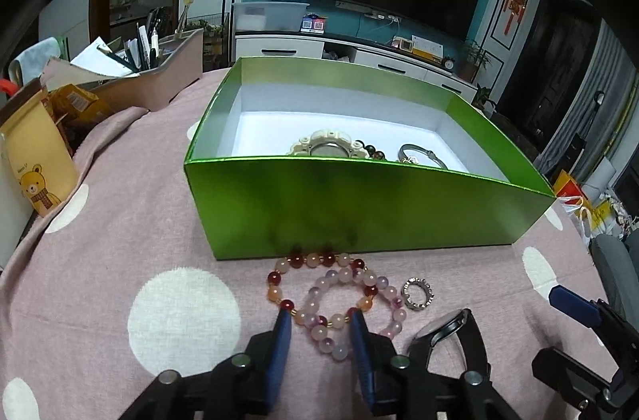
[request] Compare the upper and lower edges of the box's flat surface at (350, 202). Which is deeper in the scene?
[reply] the lower edge
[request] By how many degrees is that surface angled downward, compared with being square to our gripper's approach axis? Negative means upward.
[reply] 43
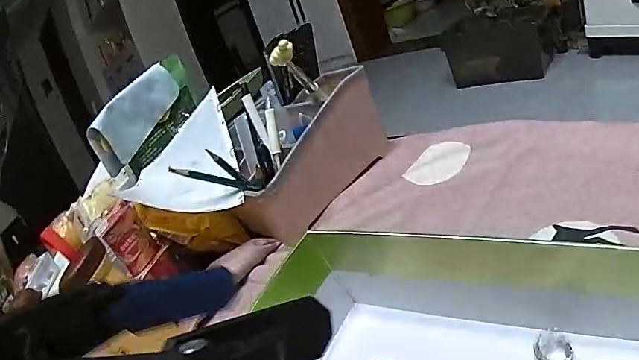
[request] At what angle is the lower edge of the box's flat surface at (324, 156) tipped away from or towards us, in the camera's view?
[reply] 5° away from us
